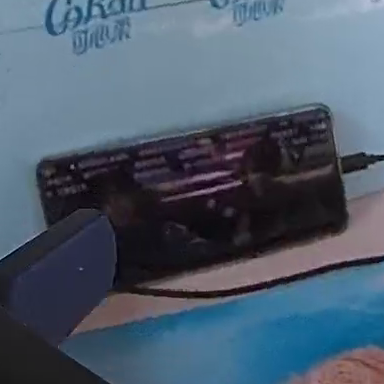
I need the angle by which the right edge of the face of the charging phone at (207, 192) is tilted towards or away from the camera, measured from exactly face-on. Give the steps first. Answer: Normal (right, down, forward): (0.22, 0.15, -0.96)
Result: Away by 14°.
